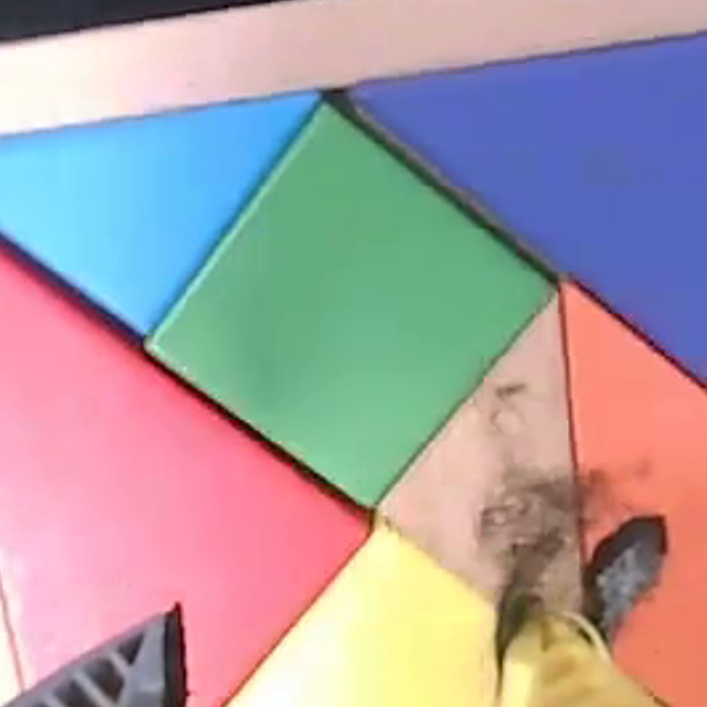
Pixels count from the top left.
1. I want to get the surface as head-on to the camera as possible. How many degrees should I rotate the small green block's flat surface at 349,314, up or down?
turn it 14° up
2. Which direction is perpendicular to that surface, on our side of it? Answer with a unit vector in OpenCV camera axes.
[0.06, 0.28, -0.96]
